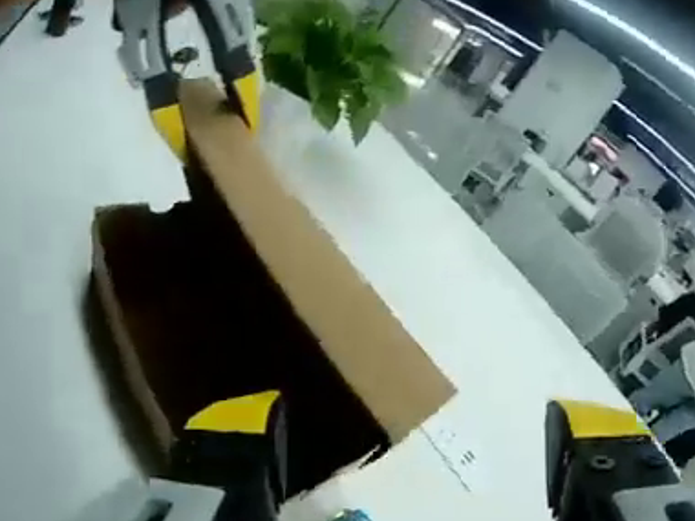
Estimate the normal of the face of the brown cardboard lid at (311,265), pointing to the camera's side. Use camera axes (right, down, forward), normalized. [0.22, -0.60, -0.77]
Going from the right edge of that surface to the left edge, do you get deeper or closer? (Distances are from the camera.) closer
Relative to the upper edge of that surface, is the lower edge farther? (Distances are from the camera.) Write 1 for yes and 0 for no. 0
